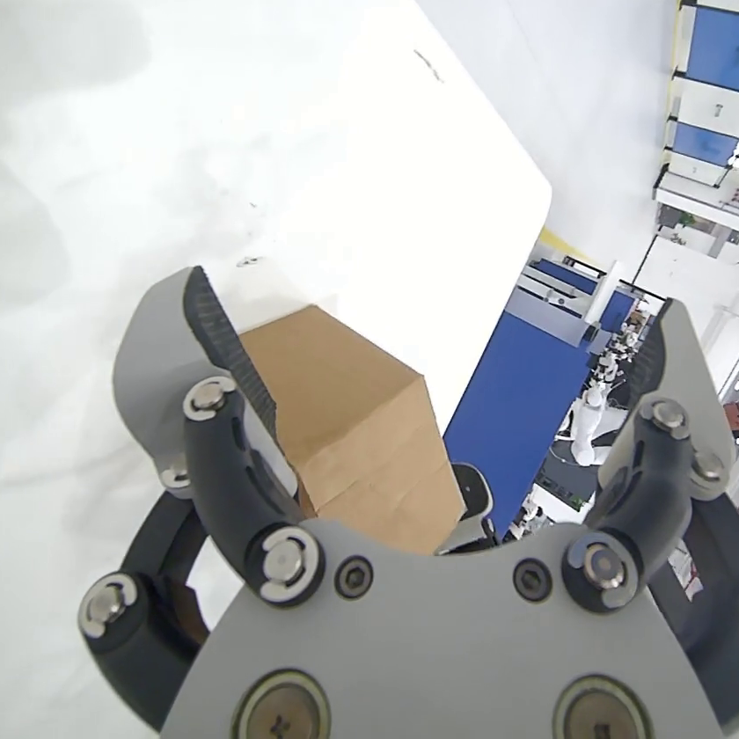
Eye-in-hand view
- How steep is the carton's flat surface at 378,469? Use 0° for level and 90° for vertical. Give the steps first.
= Normal (right, down, forward): [0.67, 0.08, -0.74]
Up: [0.73, 0.51, -0.45]
Result: 30 degrees.
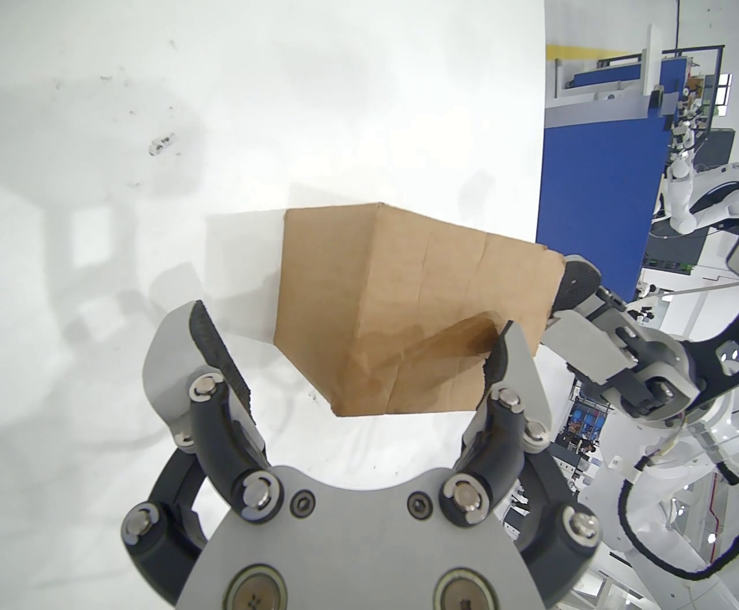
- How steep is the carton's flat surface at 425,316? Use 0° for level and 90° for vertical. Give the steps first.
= Normal (right, down, forward): [0.41, 0.26, -0.87]
Up: [0.68, 0.24, -0.69]
Result: 19 degrees.
